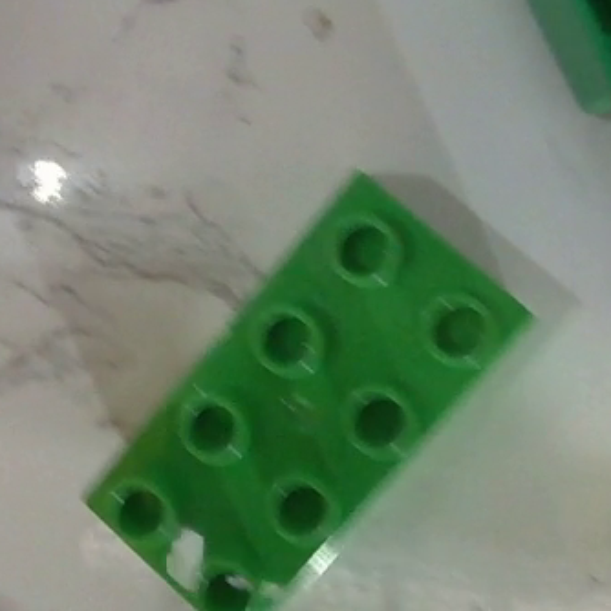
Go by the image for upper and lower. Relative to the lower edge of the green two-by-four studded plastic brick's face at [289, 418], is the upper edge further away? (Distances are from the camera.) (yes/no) No
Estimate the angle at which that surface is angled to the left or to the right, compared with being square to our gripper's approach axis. Left by 10 degrees
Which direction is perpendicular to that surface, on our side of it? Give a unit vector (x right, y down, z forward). x=-0.14, y=0.14, z=-0.98
